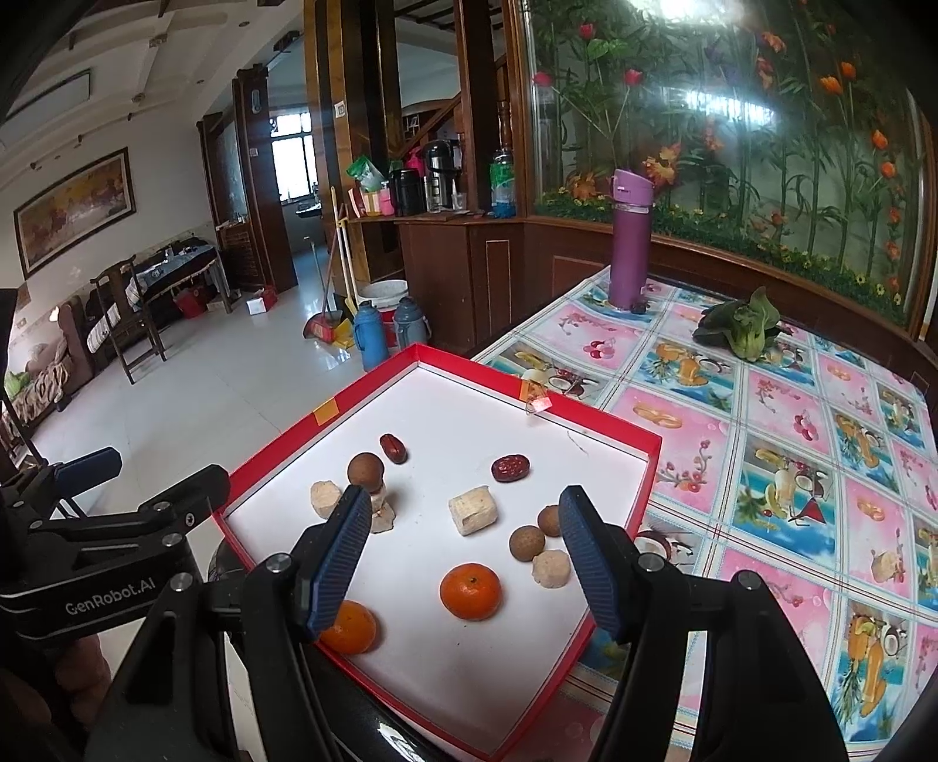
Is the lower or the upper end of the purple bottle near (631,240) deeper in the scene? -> Lower
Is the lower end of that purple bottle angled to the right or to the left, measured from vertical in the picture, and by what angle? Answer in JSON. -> {"direction": "left", "degrees": 3}
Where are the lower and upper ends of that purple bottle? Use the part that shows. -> (626,309) and (632,170)
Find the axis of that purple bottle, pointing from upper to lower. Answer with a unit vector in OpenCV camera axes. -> [0.09, 0.82, 0.56]
